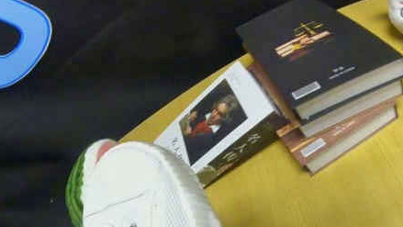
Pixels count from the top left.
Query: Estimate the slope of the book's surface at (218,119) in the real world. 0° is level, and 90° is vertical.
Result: 10°.
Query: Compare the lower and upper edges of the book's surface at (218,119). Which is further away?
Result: The upper edge.
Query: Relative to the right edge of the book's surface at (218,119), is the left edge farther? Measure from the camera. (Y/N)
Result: Y
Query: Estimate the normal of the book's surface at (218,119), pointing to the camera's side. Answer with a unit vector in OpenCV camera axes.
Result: [-0.74, -0.42, -0.52]
